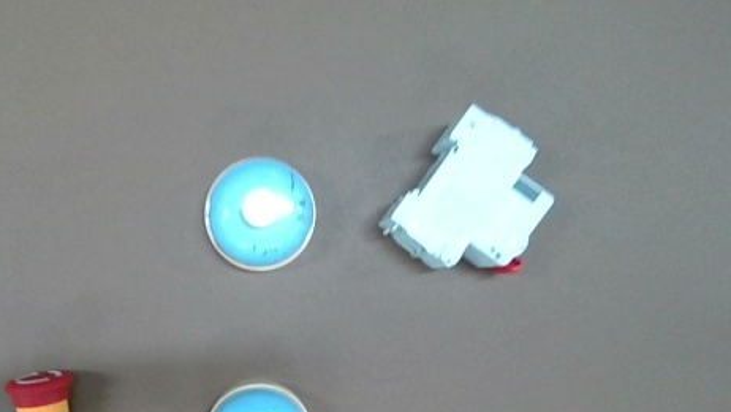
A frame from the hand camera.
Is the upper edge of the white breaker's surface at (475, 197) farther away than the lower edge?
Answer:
yes
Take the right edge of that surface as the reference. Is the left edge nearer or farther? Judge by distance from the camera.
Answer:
nearer
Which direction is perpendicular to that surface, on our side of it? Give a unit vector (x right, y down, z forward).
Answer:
(0.17, -0.13, -0.98)
